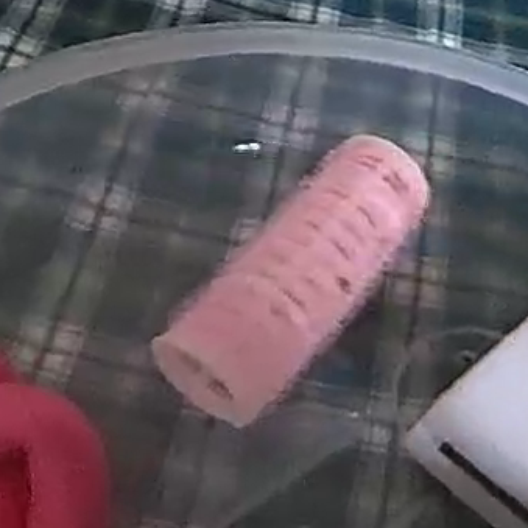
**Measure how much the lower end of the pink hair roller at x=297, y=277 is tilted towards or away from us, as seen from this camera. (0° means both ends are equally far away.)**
towards by 28°

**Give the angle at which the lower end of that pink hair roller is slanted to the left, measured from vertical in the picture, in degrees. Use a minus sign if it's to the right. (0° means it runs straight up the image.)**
39

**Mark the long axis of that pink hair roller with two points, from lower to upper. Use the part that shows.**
x=188, y=403 and x=400, y=146

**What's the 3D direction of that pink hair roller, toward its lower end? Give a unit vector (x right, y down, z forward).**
[-0.57, 0.69, -0.45]

